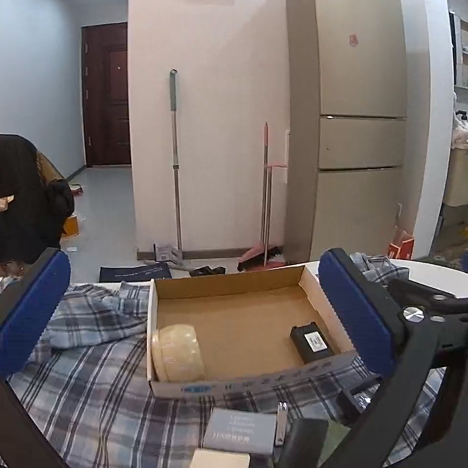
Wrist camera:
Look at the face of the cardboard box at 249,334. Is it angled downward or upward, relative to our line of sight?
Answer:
Upward
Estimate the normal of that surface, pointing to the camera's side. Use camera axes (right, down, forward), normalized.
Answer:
(0.04, -0.87, -0.49)
